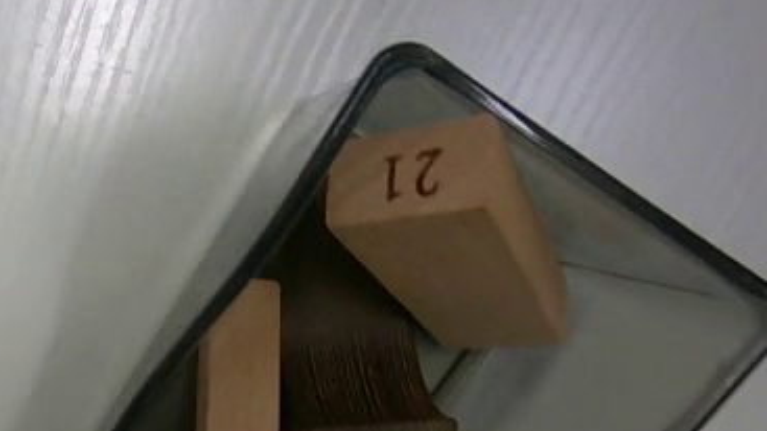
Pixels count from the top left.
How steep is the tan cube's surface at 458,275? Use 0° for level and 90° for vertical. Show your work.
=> Normal (right, down, forward): x=-0.05, y=0.90, z=-0.43
Up: x=0.29, y=0.08, z=-0.95
Result: 62 degrees
